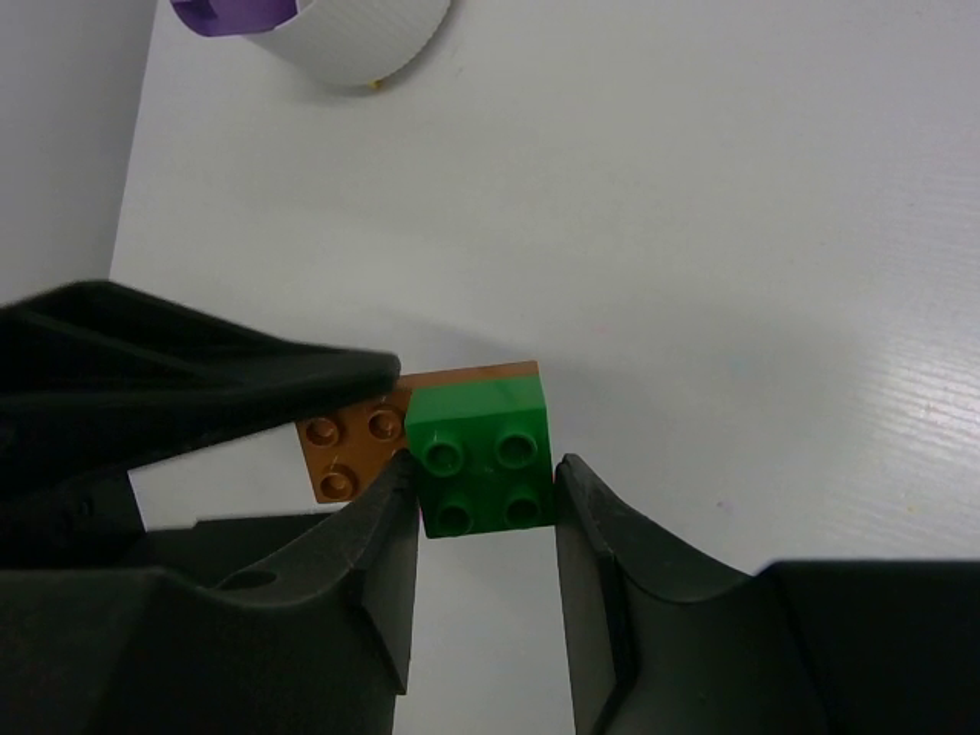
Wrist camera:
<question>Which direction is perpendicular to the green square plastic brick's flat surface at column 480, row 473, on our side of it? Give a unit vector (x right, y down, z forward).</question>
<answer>x=-0.02, y=0.32, z=-0.95</answer>
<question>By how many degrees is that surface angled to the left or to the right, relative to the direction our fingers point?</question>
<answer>1 degree to the left</answer>
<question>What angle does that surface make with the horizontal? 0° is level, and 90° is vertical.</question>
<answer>35 degrees</answer>
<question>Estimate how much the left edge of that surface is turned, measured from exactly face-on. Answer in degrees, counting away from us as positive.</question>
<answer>2</answer>
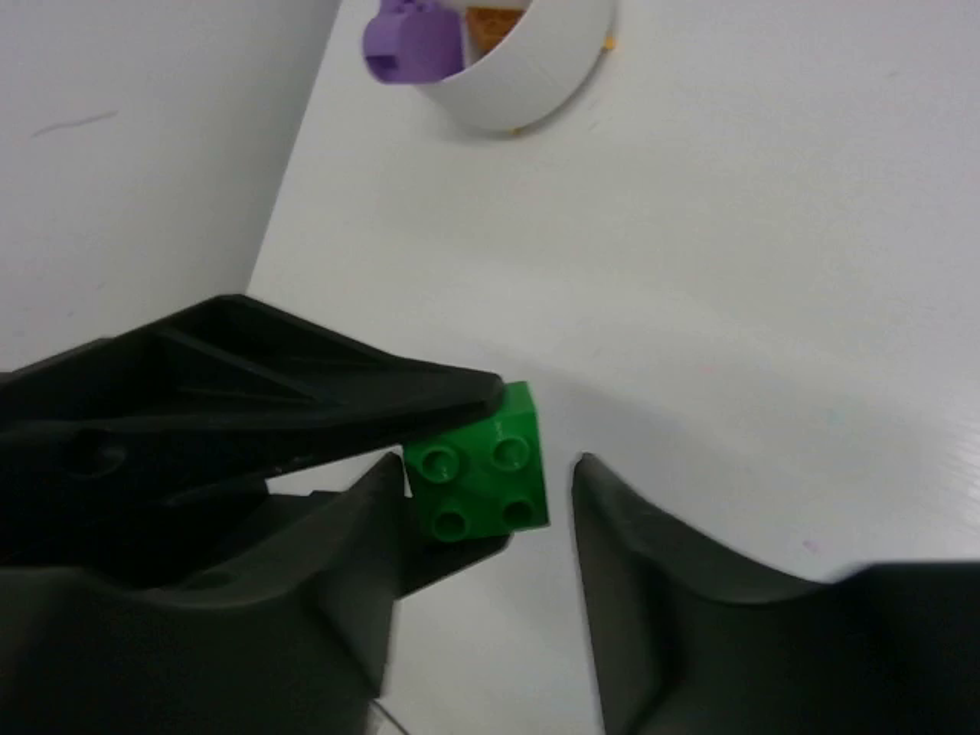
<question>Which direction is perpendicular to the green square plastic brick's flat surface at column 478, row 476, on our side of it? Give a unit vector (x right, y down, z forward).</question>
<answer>x=0.08, y=0.24, z=-0.97</answer>
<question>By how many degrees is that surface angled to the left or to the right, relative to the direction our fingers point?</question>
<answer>6 degrees to the right</answer>
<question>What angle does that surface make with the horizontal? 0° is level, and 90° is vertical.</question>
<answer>46 degrees</answer>
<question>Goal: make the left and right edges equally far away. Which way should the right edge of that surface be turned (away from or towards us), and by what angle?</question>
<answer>turn it 4 degrees towards us</answer>
